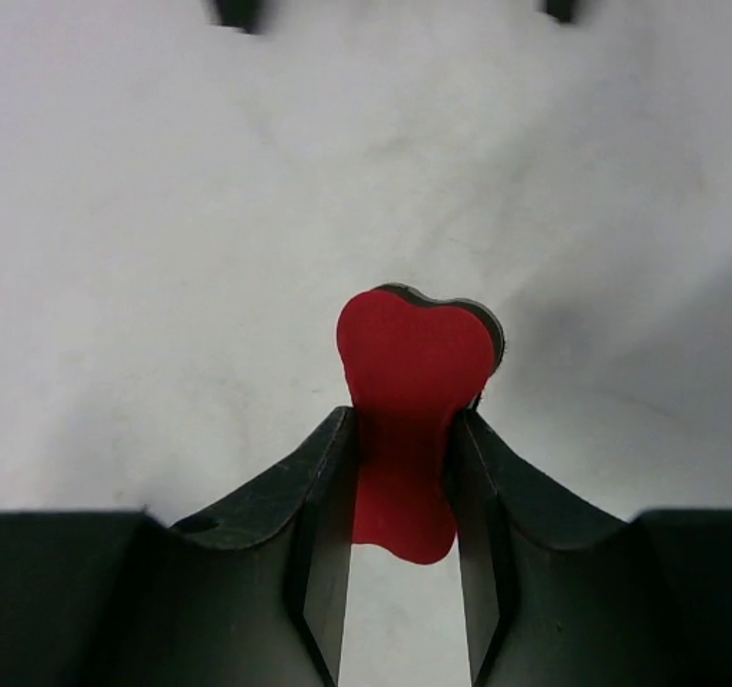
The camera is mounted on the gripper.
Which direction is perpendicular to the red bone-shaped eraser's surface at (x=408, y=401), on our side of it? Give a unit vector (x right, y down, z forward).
x=-0.25, y=0.25, z=-0.94
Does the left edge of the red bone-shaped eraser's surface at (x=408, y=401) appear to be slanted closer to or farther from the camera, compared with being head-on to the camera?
Farther
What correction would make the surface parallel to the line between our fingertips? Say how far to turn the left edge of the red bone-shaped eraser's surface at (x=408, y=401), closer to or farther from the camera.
Turn it closer to the camera by 11 degrees
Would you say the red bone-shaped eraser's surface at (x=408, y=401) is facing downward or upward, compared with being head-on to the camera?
Down
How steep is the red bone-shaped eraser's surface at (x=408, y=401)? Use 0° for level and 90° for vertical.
15 degrees
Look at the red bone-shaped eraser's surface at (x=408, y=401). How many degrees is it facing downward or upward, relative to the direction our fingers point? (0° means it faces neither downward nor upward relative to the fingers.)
Up by 35 degrees
